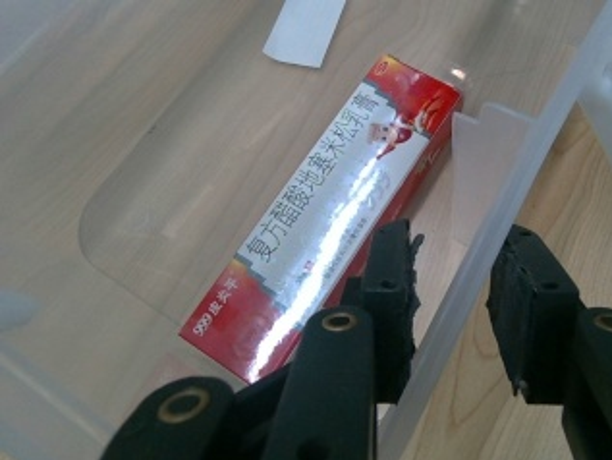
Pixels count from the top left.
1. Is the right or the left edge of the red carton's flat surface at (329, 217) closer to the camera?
The right edge.
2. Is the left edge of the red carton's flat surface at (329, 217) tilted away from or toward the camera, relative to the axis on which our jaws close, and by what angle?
0°.
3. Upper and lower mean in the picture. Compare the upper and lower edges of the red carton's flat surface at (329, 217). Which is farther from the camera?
The upper edge.
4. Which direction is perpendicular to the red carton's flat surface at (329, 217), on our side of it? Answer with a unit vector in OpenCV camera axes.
(-0.23, -0.27, -0.93)
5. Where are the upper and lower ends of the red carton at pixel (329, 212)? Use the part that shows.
(435, 72) and (216, 361)
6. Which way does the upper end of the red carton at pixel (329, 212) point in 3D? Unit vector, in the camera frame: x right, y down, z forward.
(0.59, -0.80, 0.09)
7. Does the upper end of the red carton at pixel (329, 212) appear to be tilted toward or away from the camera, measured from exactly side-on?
Away from the camera.
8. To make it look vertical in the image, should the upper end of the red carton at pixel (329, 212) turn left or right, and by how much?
Turn it 37° left.
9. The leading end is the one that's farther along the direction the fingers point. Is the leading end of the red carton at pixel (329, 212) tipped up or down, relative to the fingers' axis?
Up.
